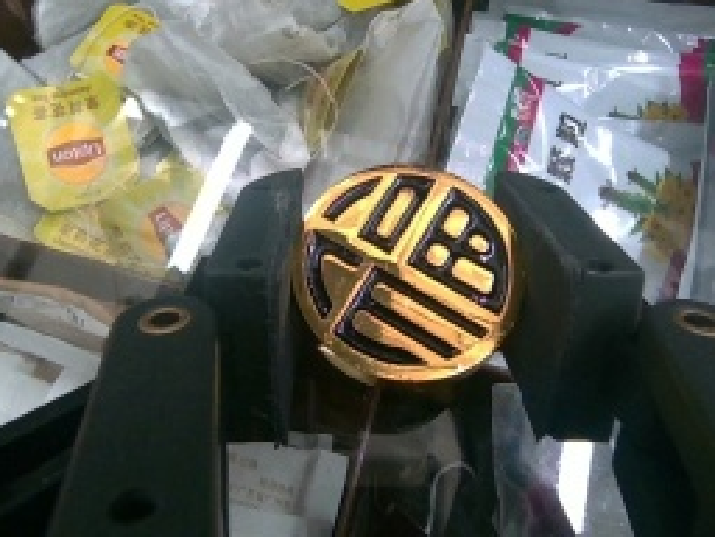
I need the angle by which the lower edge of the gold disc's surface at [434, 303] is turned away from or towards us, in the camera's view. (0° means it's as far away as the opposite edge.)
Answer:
15 degrees towards.
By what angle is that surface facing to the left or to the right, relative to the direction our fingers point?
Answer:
4 degrees left.
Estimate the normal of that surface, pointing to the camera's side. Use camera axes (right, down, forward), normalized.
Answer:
x=-0.02, y=-0.32, z=-0.95
